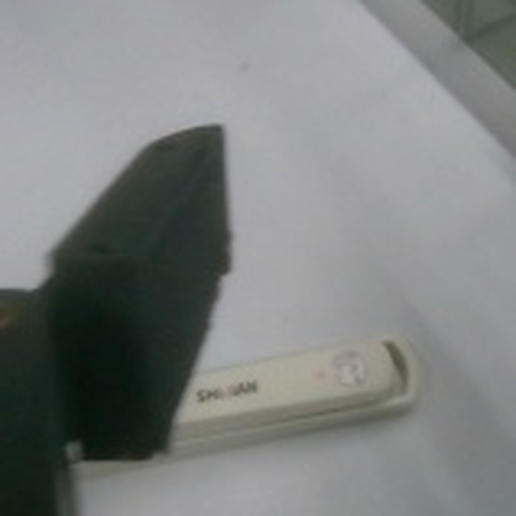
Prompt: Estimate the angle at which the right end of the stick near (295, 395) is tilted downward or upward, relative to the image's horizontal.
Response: Up by 11°.

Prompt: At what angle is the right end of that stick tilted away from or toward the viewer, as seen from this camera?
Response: Away by 4°.

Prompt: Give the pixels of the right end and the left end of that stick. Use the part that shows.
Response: (420, 372) and (163, 420)

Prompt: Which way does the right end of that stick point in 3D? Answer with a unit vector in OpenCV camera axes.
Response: (0.99, -0.13, 0.03)

